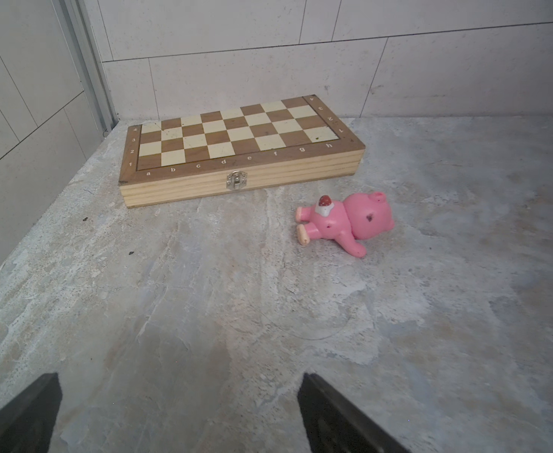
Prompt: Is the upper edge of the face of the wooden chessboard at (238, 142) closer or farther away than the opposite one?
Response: farther away

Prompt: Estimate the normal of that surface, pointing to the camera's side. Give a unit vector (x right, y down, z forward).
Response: (0.13, -0.69, -0.72)

